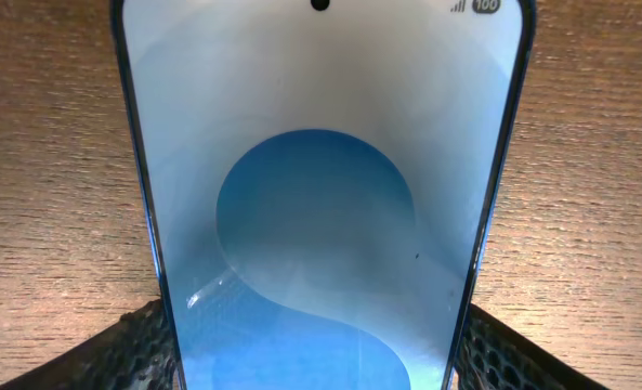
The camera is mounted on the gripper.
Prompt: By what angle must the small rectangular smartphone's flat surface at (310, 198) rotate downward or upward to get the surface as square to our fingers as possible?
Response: Turn it 7 deg down

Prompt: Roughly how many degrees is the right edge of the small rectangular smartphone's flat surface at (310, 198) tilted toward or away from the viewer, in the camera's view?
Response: 0 deg

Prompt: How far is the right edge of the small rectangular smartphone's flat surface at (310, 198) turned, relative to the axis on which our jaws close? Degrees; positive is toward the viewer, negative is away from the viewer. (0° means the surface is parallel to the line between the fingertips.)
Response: -2

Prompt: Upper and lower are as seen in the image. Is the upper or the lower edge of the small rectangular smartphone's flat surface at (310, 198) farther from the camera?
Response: Lower

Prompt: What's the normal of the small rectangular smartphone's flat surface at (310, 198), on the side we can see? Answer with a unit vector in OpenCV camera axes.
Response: (0.02, 0.33, -0.94)

